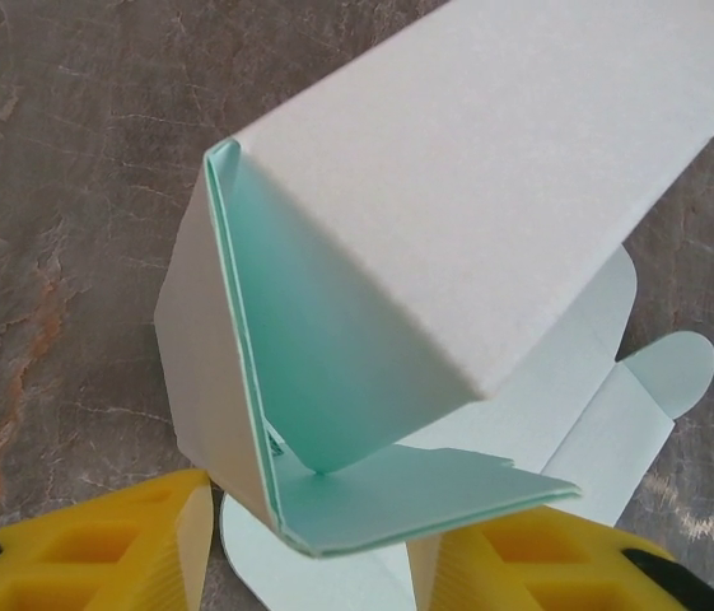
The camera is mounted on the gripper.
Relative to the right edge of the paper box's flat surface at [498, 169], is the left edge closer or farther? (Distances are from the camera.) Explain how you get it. Normal (right, down, forward): [0.24, -0.36, -0.90]
Result: closer
